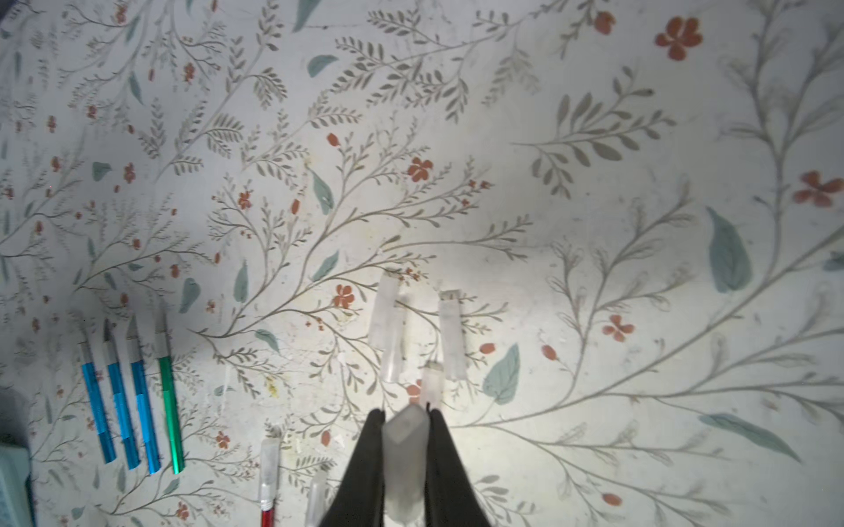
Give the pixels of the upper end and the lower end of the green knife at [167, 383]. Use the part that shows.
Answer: [157, 301] and [179, 473]
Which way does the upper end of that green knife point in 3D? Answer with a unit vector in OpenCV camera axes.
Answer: [-0.16, -0.99, 0.01]
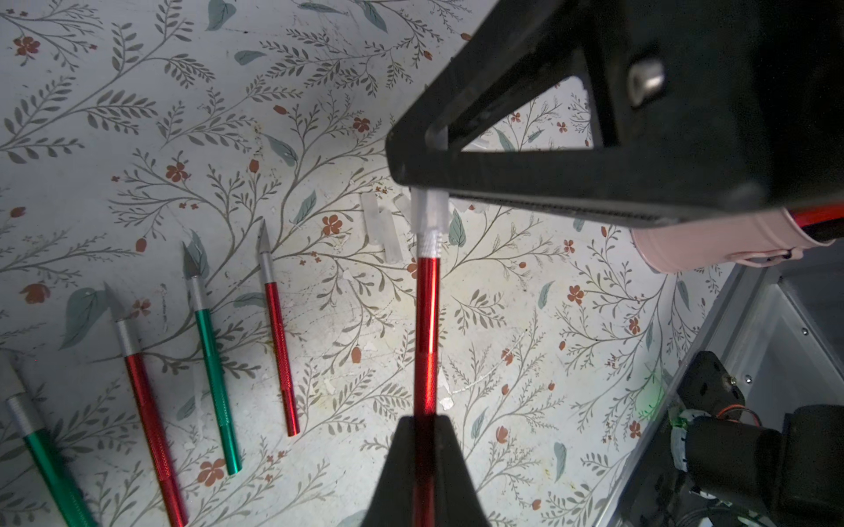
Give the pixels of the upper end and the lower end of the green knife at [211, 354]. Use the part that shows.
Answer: [187, 242] and [236, 472]
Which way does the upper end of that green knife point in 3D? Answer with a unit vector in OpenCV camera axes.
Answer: [-0.32, -0.94, 0.14]
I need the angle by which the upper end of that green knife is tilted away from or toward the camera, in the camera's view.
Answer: Away by 5°
